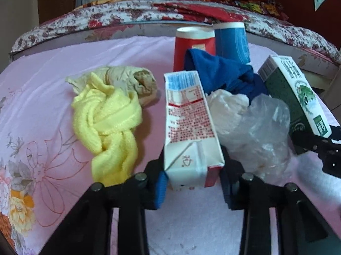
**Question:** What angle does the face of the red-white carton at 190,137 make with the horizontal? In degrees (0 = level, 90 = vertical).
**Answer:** 10°.

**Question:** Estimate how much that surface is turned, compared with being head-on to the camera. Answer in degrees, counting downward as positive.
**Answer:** -35

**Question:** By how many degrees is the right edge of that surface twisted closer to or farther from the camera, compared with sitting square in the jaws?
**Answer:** Closer by 5°.

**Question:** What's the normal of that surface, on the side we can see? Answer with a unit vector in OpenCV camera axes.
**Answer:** (-0.17, -0.62, -0.76)

